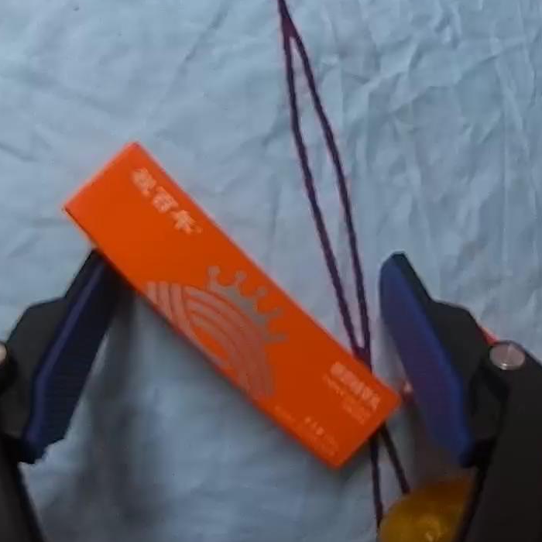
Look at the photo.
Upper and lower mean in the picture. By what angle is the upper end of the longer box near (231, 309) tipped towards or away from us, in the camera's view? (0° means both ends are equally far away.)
3° towards us.
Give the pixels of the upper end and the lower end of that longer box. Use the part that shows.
(104, 166) and (367, 440)
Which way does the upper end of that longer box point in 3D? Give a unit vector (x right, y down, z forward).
x=-0.69, y=-0.72, z=-0.05
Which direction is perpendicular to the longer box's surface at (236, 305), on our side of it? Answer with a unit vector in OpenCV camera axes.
x=0.15, y=-0.08, z=-0.98
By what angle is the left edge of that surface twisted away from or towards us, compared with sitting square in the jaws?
5° towards us.
